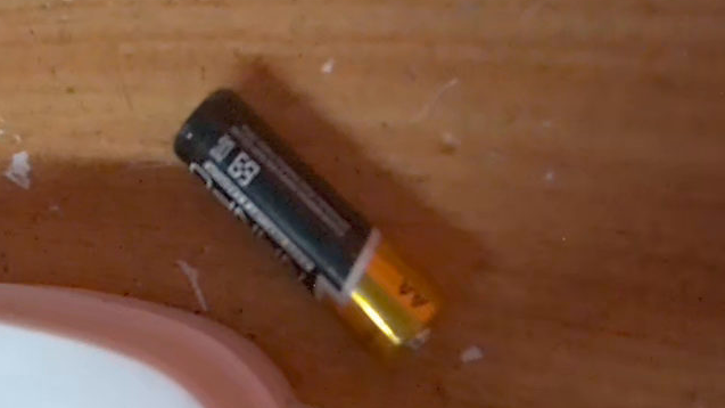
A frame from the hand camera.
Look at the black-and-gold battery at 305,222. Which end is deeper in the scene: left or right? left
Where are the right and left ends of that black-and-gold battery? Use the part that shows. 425,340 and 193,111
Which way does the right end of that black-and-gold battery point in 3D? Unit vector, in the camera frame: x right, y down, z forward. [0.72, 0.68, -0.11]
